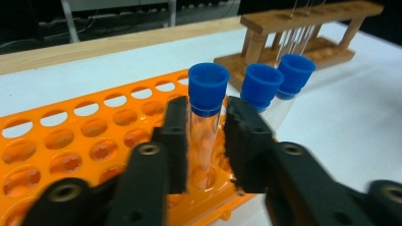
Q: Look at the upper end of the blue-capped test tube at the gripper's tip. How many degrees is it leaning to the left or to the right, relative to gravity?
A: To the left by 4°
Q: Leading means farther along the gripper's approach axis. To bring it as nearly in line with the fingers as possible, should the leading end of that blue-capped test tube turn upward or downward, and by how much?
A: Turn it upward by 74°
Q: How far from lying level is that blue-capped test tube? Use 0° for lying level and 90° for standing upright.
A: 81°
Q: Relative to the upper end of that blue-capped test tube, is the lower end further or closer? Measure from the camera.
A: Further
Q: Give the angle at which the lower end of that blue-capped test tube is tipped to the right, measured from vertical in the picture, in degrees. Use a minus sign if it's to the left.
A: -6
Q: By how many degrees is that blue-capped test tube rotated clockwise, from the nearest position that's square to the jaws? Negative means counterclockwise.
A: 2
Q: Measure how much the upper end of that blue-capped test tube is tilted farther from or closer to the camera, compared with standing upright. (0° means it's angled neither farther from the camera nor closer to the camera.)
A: Farther from the camera by 8°
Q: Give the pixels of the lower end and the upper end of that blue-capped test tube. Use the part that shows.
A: (198, 188) and (210, 63)
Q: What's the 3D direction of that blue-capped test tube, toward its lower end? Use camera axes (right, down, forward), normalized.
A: [-0.07, 0.82, 0.56]
